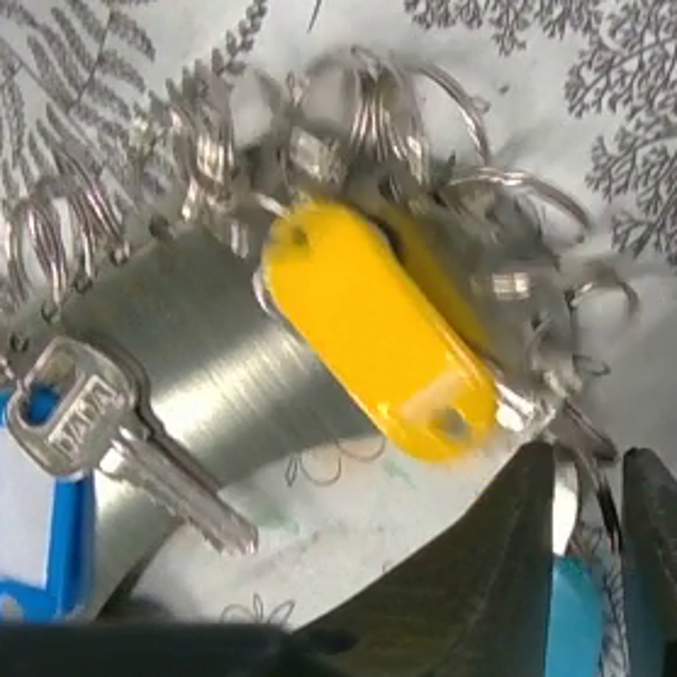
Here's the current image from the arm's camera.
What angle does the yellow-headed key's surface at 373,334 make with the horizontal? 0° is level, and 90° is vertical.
2°
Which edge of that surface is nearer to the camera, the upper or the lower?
upper
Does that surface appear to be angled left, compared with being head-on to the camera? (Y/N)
Y
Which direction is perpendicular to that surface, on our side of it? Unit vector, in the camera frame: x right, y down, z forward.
(-0.49, 0.14, -0.86)
